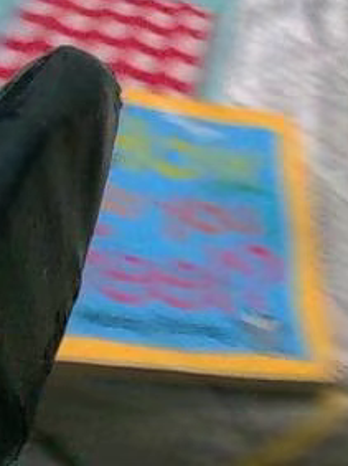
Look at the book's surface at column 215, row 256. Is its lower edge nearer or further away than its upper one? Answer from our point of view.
nearer
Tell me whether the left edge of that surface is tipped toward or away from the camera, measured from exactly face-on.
toward the camera
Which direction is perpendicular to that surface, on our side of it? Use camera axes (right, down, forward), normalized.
x=0.16, y=-0.66, z=-0.74
